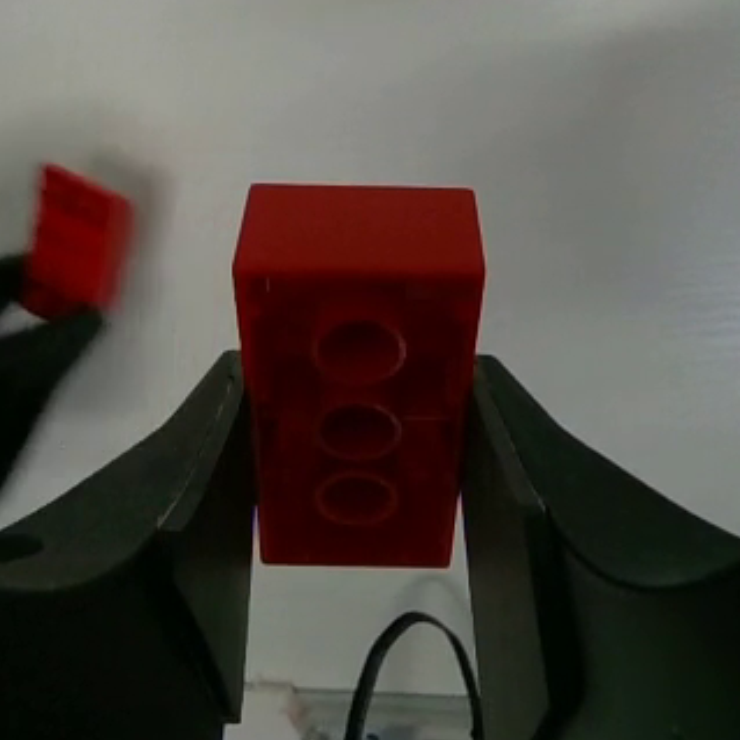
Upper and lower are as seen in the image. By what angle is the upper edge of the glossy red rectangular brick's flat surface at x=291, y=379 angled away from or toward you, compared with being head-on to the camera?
43° toward.
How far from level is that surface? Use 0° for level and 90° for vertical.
25°.
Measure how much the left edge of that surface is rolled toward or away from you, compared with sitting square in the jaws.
1° toward.
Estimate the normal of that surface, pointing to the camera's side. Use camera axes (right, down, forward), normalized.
x=0.01, y=0.68, z=-0.74
